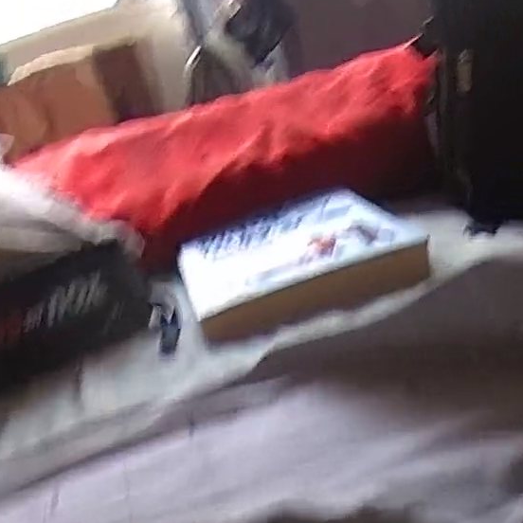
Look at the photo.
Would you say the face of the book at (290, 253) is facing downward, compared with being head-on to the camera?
no
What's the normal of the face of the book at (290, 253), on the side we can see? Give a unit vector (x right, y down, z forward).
[-0.29, -0.92, -0.28]
